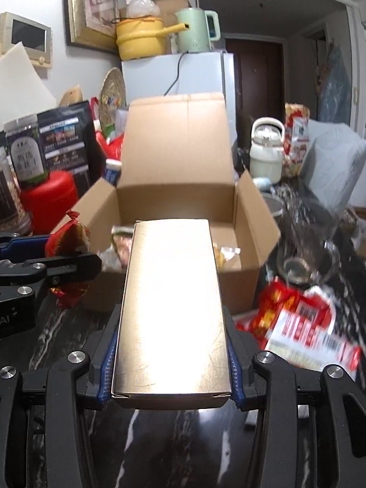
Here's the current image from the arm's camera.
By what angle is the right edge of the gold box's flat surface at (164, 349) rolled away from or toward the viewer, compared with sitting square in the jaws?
Toward the viewer by 1°
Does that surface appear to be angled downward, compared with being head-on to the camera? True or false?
False
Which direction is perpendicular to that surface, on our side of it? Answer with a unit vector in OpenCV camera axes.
x=0.01, y=-0.76, z=-0.65
